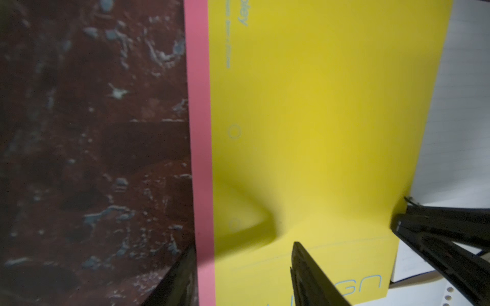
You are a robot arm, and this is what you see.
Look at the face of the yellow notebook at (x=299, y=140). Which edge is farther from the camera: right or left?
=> The right edge.
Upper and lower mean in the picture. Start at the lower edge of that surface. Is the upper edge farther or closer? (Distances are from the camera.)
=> Closer.
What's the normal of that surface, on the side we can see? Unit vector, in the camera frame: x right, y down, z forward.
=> x=0.22, y=0.22, z=-0.95
